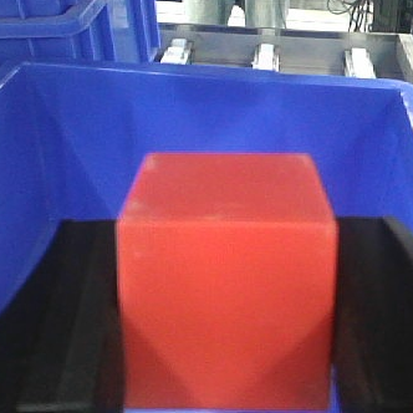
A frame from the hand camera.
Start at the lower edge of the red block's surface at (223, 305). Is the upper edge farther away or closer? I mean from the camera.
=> closer
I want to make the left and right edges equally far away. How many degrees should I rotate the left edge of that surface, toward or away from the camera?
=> turn it 4° away from the camera
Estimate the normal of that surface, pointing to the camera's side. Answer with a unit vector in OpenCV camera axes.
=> [0.03, 0.45, -0.89]
